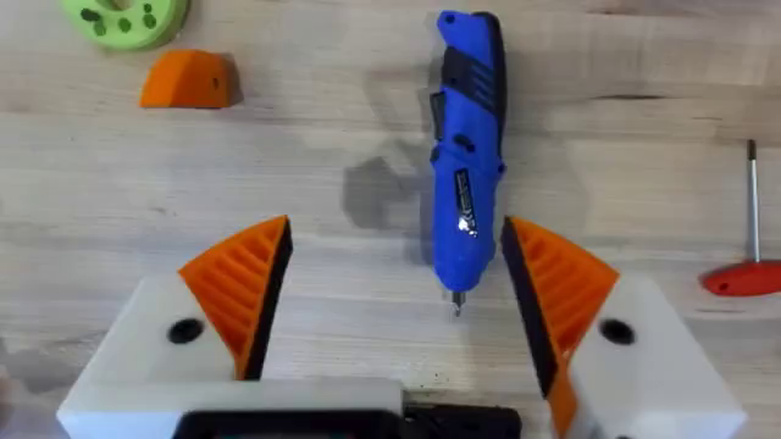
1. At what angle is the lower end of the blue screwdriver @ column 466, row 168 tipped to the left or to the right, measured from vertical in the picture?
4° left
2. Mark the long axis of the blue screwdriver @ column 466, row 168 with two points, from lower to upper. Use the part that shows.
column 456, row 315 and column 477, row 11
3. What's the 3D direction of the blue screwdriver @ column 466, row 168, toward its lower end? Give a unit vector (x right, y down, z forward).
(-0.04, 0.98, 0.20)
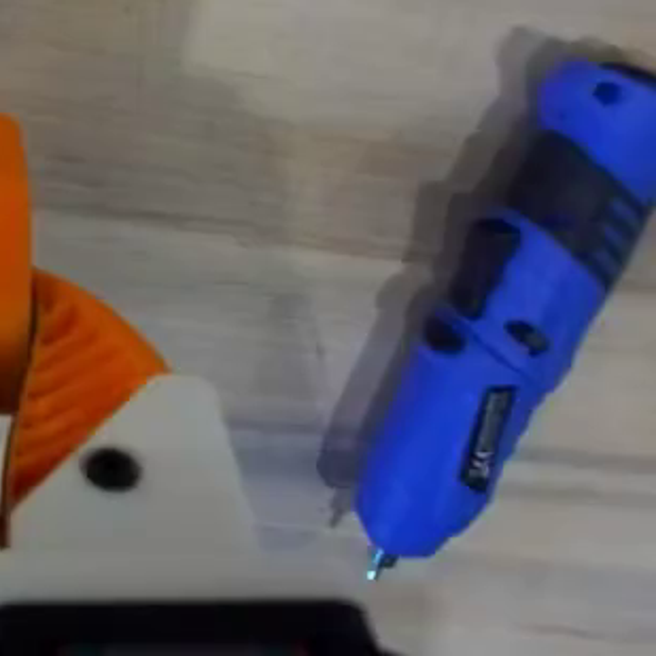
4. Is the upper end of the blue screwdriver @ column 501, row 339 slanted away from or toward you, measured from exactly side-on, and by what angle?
24° toward
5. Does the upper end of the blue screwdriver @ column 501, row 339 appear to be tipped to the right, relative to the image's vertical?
Yes
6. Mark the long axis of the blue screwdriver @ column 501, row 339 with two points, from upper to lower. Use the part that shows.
column 632, row 67 and column 382, row 585
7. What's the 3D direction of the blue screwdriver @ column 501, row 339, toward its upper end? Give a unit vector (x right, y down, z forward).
(0.30, -0.85, -0.43)
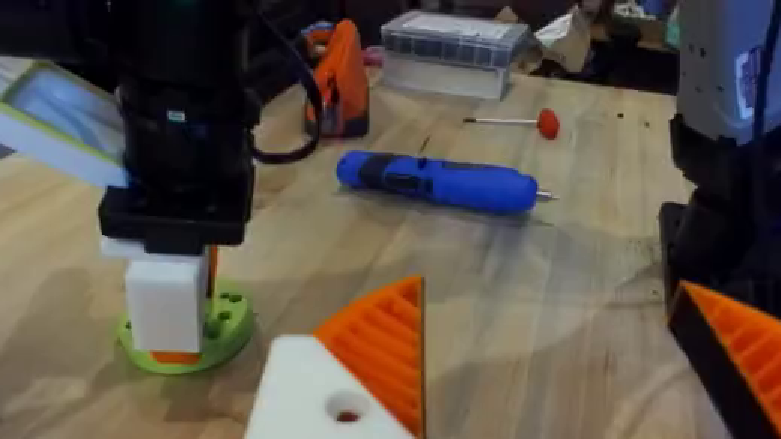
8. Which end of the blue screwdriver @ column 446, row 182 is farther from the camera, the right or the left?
Left
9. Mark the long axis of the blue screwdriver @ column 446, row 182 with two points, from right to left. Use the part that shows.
column 556, row 199 and column 337, row 165
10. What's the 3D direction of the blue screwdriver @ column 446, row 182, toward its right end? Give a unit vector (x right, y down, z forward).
(0.94, 0.16, -0.29)
